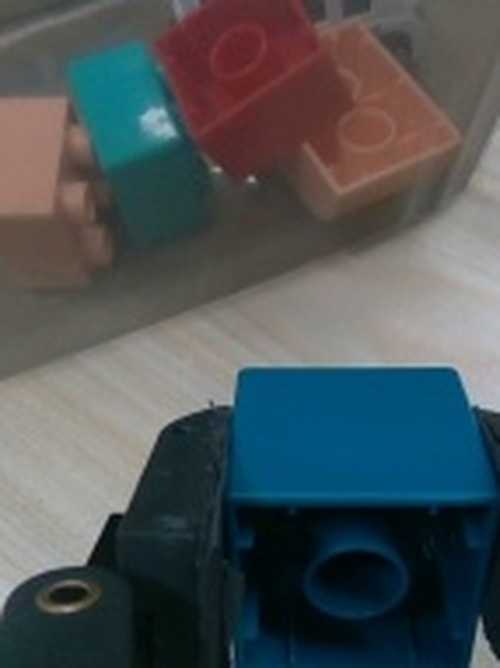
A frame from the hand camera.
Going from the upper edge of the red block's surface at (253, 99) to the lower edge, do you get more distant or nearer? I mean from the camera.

More distant

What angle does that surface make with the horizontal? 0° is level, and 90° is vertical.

85 deg

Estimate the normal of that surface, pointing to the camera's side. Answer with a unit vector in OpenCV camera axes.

x=0.38, y=0.85, z=-0.37

